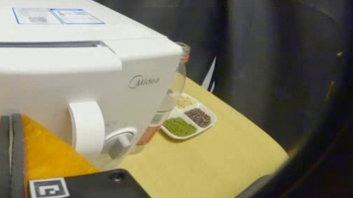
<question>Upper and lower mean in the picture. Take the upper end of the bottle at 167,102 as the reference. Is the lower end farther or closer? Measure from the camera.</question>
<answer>farther</answer>
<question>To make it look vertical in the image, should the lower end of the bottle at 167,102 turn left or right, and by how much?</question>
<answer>turn it right by 28°</answer>
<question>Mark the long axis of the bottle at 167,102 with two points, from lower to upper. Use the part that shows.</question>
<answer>133,155 and 191,45</answer>
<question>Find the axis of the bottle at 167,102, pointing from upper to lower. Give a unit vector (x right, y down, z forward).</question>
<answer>(-0.36, 0.81, 0.47)</answer>
